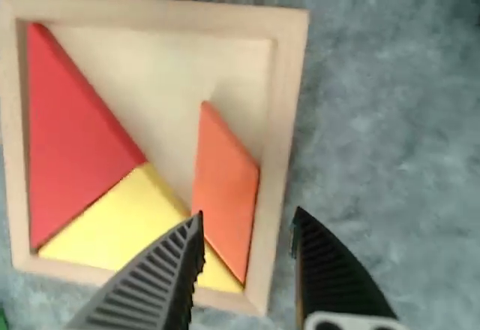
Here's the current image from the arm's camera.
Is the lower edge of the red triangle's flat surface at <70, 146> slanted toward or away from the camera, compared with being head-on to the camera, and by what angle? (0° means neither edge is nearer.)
9° away
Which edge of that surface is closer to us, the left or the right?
Right
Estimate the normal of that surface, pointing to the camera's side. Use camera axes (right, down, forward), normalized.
[-0.17, 0.16, -0.97]
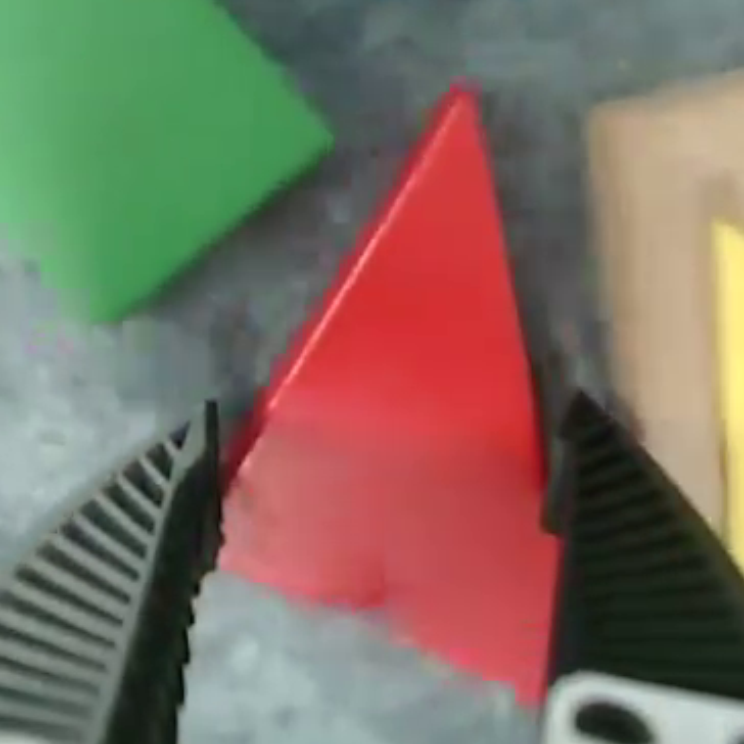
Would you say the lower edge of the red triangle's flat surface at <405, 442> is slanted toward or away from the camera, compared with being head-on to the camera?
Away
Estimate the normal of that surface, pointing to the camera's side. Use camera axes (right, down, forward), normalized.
[0.05, 0.49, -0.87]
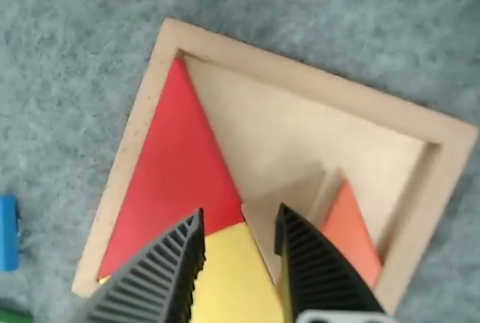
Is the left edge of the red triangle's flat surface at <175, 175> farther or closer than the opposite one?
Farther
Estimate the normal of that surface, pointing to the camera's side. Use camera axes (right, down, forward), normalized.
[-0.18, 0.00, -0.98]
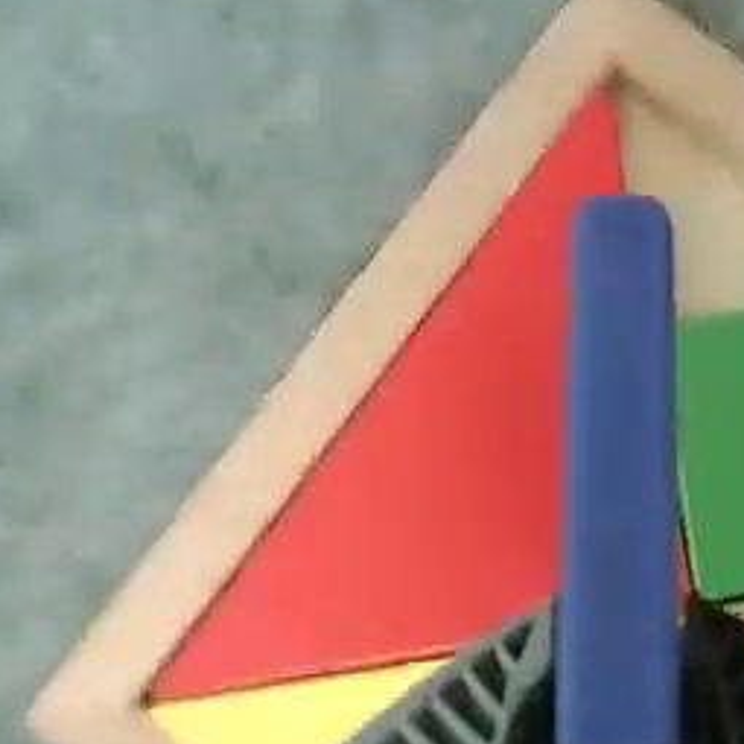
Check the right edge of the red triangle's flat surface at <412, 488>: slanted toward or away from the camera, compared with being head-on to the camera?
Toward
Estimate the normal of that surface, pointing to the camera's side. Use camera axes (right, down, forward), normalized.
[-0.25, -0.17, -0.95]
